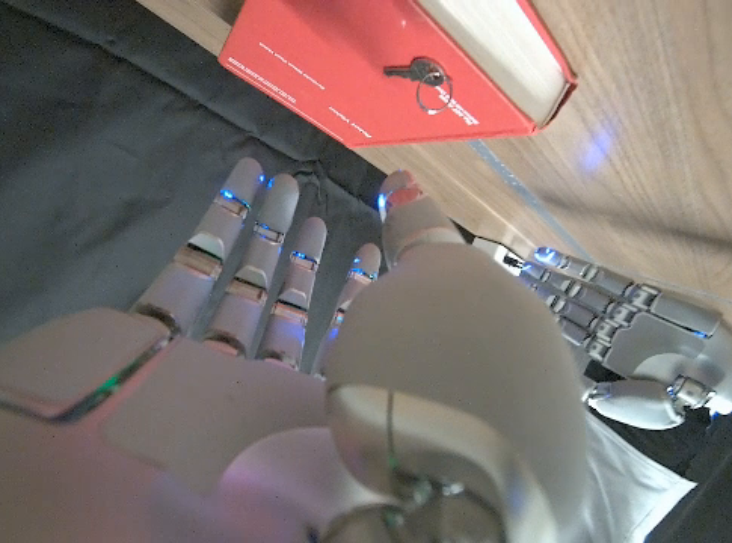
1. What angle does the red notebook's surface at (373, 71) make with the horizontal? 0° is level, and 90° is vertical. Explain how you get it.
Normal (right, down, forward): [-0.40, 0.91, 0.03]
Up: [-0.39, 0.92, 0.06]
Result: 2°
